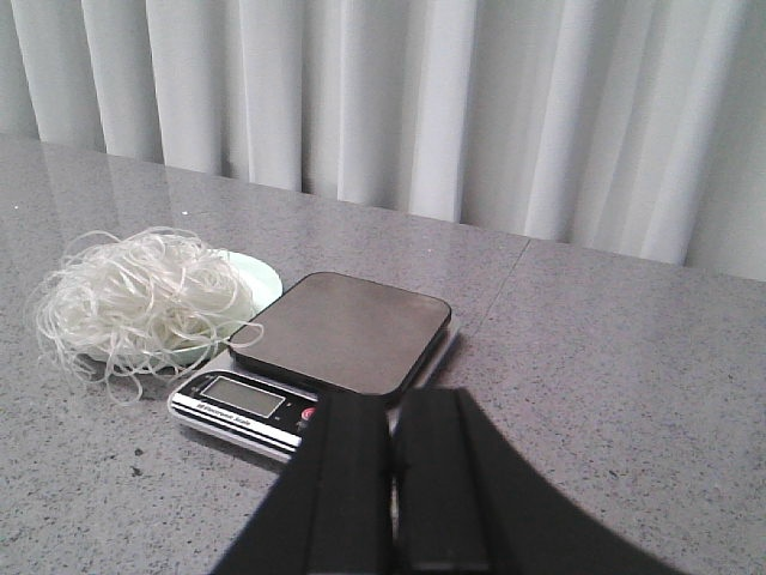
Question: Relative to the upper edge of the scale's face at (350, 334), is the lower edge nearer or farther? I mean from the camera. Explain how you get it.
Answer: Normal (right, down, forward): x=0.02, y=-0.87, z=-0.49
Result: Nearer

